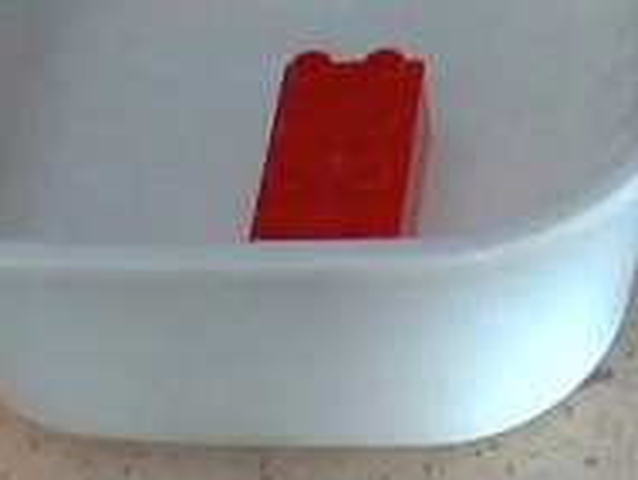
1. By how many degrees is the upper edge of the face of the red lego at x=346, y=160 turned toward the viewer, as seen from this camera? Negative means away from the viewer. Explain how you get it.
Normal (right, down, forward): x=-0.17, y=-0.71, z=-0.68
Result: -49
